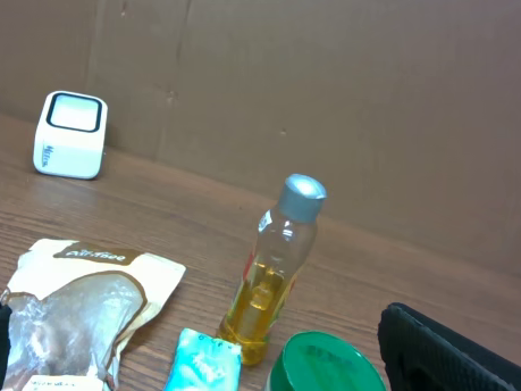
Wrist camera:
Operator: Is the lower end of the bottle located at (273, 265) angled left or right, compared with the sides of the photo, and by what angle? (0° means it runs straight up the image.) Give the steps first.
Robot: Ends: lower (234, 358); upper (310, 177)
Result: Left by 23°
